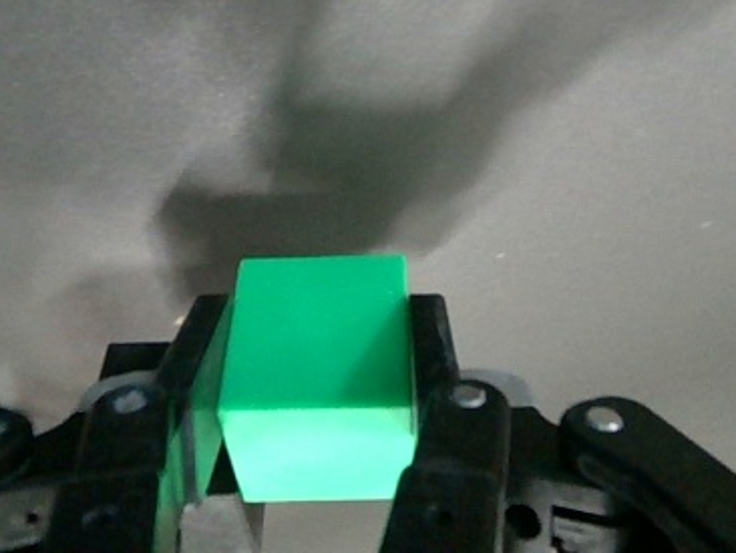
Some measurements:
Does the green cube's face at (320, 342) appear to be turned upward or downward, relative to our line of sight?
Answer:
Up.
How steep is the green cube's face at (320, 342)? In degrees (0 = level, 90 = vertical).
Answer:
87°.
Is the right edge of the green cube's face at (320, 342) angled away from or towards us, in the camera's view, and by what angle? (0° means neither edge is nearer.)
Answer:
3° towards.
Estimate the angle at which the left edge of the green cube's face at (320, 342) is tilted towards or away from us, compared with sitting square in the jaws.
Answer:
1° towards.
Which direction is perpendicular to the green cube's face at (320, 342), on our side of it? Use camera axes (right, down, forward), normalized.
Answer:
x=0.00, y=-0.63, z=-0.78
